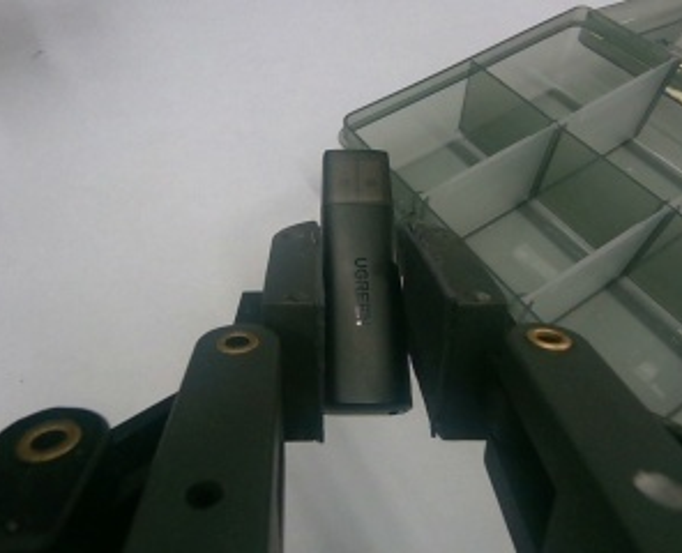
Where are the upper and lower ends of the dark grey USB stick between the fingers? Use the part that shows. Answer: column 353, row 149 and column 369, row 413
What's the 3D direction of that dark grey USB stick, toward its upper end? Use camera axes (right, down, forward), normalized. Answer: x=-0.03, y=-0.86, z=0.51
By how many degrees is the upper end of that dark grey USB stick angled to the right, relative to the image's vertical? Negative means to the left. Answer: -4
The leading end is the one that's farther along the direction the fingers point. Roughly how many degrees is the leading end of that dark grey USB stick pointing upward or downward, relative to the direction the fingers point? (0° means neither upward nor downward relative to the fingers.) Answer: Upward by 41°.
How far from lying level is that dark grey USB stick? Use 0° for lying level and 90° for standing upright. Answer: 1°.
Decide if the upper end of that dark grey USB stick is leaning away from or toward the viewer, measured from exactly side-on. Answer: Away from the viewer.
